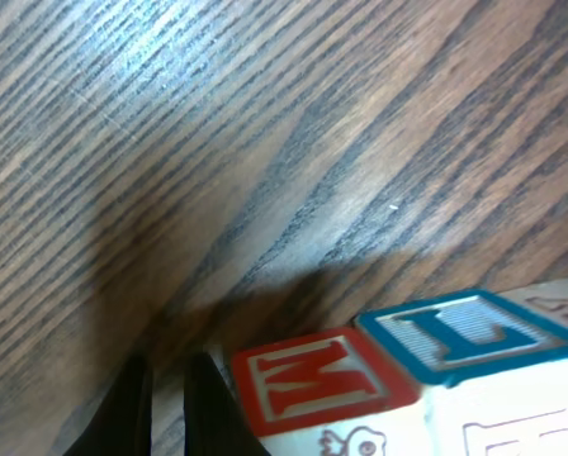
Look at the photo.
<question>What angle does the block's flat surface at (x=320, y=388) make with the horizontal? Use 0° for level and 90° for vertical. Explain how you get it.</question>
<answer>Normal (right, down, forward): [-0.17, -0.92, -0.36]
Up: [0.25, 0.20, -0.95]
Result: 83°</answer>
